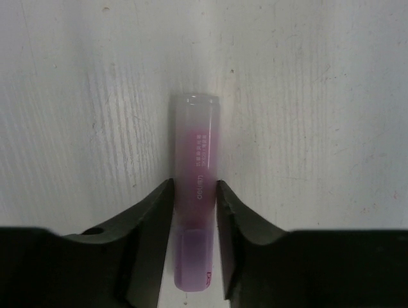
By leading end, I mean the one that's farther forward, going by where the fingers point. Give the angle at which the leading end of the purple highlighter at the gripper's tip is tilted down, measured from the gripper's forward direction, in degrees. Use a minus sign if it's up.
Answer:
-50
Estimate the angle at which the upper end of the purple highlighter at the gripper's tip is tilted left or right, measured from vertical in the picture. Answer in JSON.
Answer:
{"direction": "right", "degrees": 2}
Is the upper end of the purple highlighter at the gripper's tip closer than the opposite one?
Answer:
Yes
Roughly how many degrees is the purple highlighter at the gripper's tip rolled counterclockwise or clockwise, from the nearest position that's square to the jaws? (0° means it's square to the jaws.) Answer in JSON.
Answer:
{"direction": "clockwise", "degrees": 3}
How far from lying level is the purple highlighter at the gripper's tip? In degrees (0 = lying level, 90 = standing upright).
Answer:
3°
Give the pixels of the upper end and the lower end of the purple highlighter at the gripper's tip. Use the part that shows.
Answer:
(x=199, y=94) and (x=191, y=291)
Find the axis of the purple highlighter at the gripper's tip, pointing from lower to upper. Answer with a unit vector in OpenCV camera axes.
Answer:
x=0.05, y=-0.98, z=-0.17
